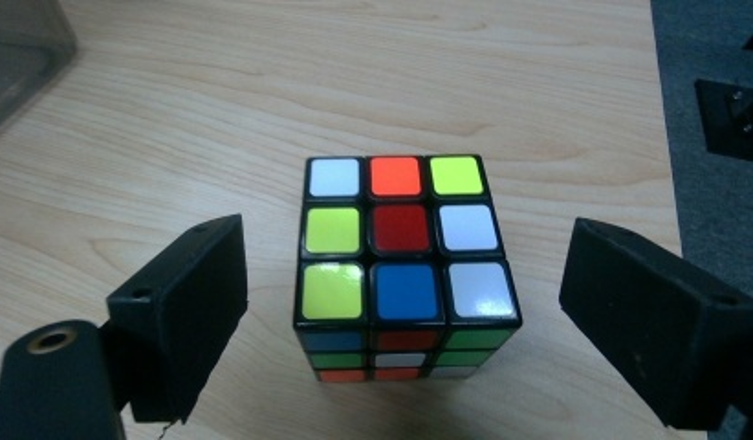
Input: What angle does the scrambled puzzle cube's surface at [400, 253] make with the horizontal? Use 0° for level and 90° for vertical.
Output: 2 deg
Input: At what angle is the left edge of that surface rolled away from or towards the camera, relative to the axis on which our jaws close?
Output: 1 deg away
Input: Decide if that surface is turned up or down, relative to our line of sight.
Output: up
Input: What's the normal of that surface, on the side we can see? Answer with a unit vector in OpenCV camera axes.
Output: x=0.01, y=-0.52, z=-0.85
